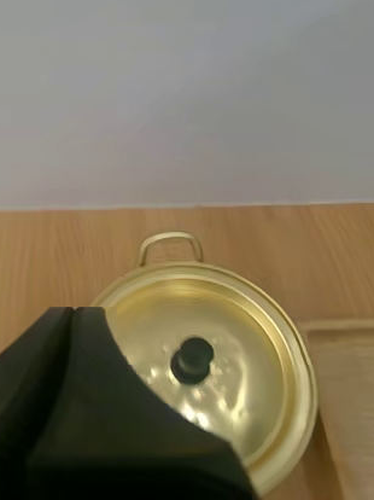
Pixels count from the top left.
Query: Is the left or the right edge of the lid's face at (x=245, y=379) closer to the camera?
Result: left
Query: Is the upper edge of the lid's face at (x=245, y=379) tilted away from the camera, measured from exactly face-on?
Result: yes
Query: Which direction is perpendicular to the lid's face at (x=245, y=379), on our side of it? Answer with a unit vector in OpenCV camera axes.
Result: [0.23, -0.58, -0.78]
